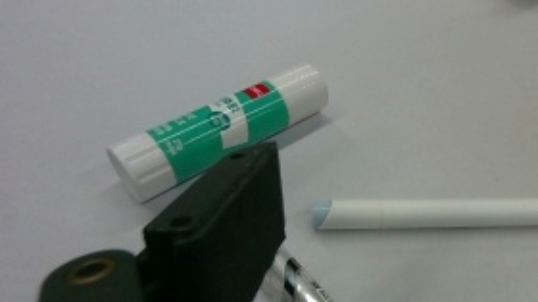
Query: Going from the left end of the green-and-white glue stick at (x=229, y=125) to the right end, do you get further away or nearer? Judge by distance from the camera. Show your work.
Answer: Ends: right (x=323, y=80); left (x=119, y=177)
Axis, left to right (right, down, forward): [0.80, -0.46, 0.38]
Result: further away
